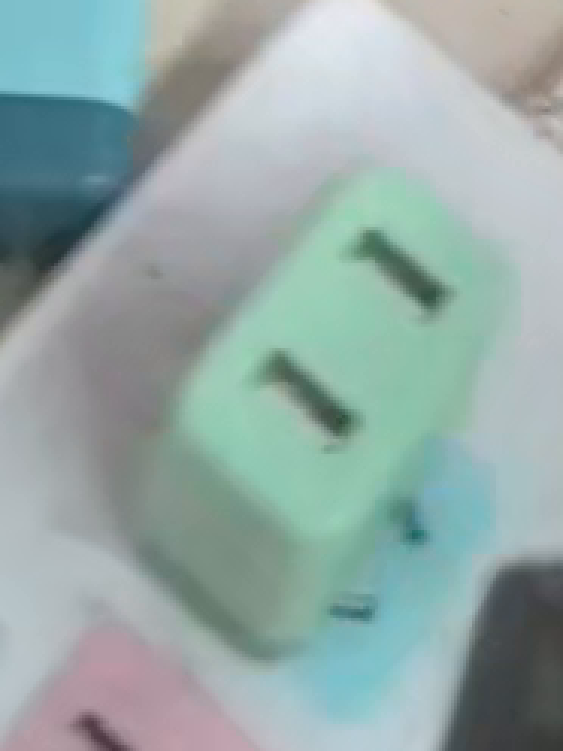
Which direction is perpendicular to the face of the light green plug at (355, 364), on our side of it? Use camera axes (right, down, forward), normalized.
(0.17, -0.32, -0.93)
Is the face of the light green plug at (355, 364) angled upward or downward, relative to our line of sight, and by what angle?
19 degrees up
